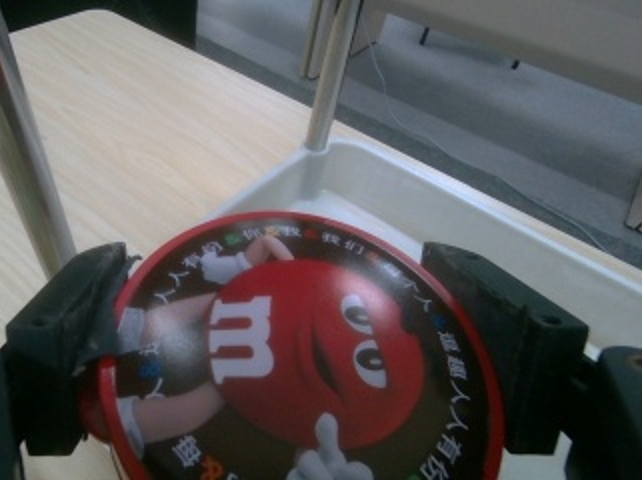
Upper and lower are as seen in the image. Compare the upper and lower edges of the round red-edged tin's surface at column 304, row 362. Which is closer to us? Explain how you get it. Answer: Normal (right, down, forward): [0.23, -0.62, -0.75]
Result: The lower edge
